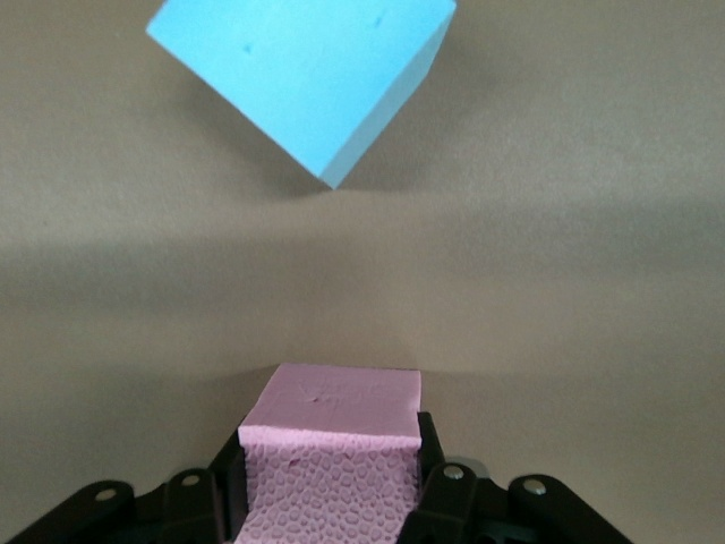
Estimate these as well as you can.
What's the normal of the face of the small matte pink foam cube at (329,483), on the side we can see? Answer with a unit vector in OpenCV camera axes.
(-0.06, 0.05, -1.00)
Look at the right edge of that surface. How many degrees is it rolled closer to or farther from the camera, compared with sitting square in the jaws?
4 deg closer
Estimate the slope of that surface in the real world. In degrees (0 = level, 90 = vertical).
5 deg
